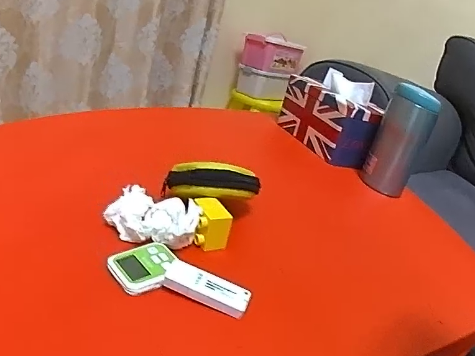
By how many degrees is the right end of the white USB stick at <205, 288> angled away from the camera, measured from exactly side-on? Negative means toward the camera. -4
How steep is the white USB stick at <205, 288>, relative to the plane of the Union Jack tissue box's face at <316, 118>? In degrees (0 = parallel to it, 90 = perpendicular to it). 50°
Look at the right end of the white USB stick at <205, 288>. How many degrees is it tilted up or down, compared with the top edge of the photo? 25° down
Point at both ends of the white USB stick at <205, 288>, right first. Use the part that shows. <247, 307> and <164, 269>
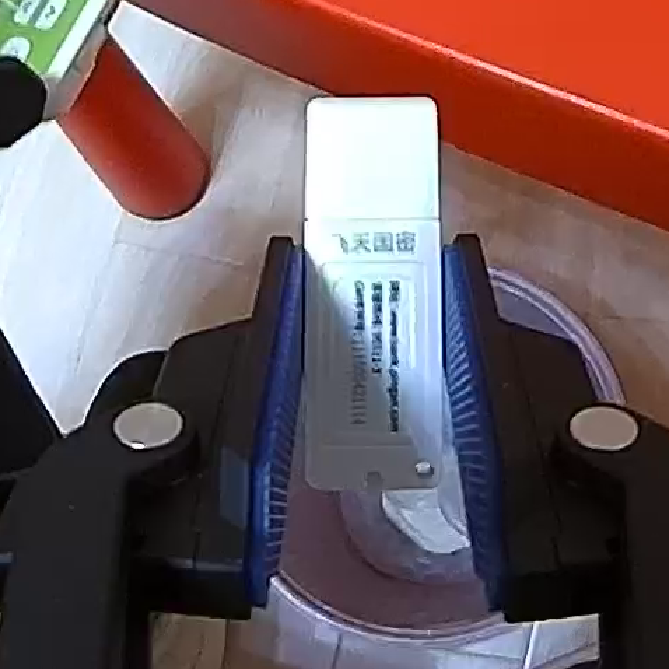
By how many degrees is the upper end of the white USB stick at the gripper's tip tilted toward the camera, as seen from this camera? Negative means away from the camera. -3
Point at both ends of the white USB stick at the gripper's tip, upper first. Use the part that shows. <382, 98> and <368, 491>
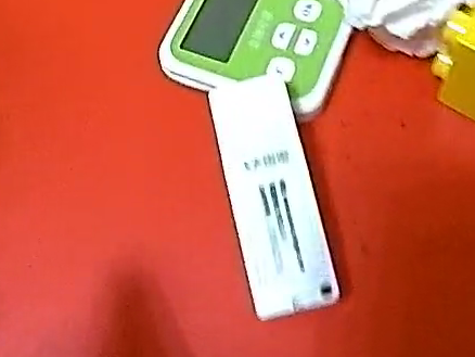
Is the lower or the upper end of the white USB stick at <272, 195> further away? the upper end
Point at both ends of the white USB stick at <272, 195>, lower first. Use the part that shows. <301, 313> and <244, 78>
